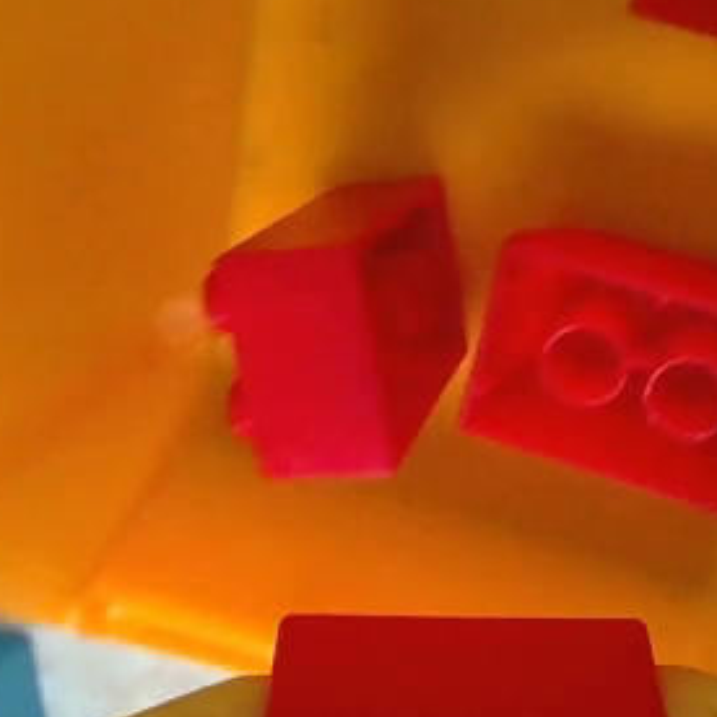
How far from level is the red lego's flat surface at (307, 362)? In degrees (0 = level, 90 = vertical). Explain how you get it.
Normal (right, down, forward): (-0.30, 0.33, -0.90)
Up: (-0.33, 0.35, -0.88)
Result: 3 degrees
